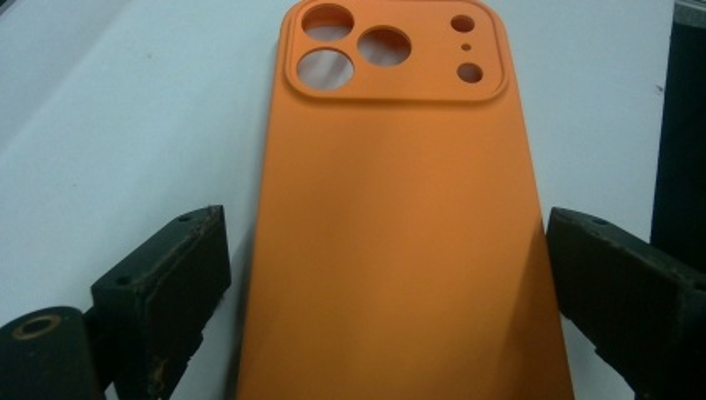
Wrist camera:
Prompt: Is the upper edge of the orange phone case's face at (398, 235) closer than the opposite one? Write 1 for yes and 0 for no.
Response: 0

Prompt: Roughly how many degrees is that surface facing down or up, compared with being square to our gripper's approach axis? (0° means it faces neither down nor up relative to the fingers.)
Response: 37° up

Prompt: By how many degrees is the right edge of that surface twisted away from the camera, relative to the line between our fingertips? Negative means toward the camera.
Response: 0

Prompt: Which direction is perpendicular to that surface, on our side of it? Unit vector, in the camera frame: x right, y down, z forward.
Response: x=0.00, y=-0.34, z=-0.94

